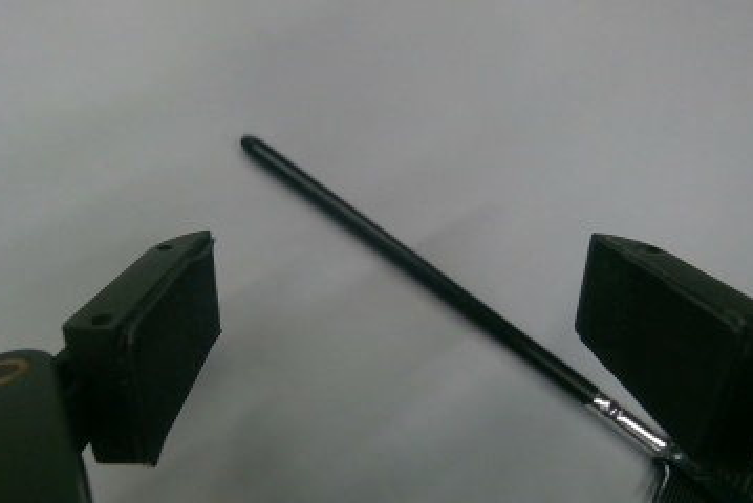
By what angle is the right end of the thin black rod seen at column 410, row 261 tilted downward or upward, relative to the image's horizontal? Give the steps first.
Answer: Ends: right column 595, row 397; left column 242, row 138
Result: Downward by 36°
